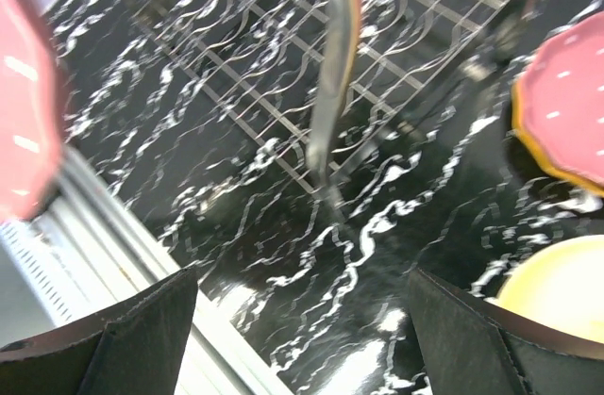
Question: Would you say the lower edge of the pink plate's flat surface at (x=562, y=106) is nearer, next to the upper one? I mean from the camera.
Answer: Yes

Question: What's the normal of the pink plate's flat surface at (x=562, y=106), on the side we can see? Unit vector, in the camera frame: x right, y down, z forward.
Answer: [-0.24, -0.36, -0.90]

